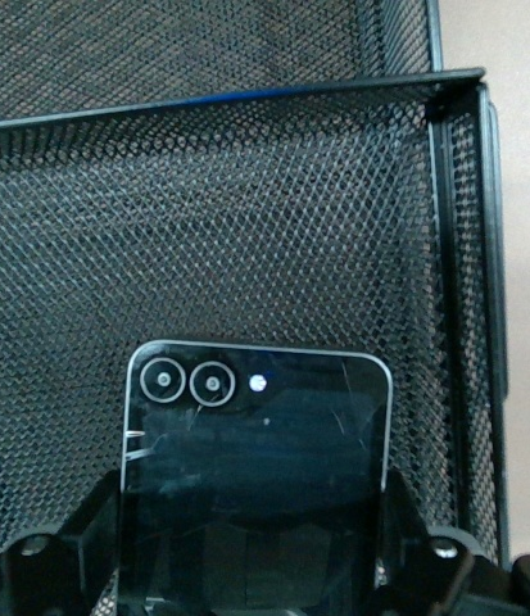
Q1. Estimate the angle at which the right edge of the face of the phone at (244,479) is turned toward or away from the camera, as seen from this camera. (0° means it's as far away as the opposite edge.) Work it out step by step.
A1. Normal (right, down, forward): [-0.03, 0.00, -1.00]
Result: 4° toward.

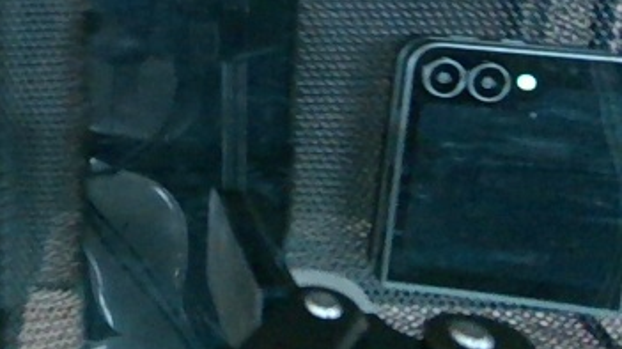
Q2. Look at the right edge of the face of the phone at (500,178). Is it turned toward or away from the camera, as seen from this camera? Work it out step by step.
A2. Normal (right, down, forward): [0.21, 0.39, -0.90]
Result: Away.

